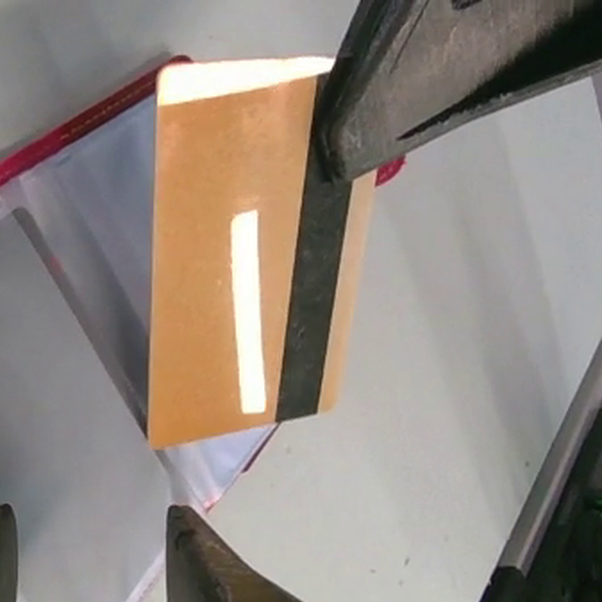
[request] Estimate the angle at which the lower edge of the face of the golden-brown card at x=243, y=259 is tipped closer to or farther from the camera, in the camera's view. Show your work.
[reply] Normal (right, down, forward): [0.53, 0.33, -0.78]
Result: Farther by 19°
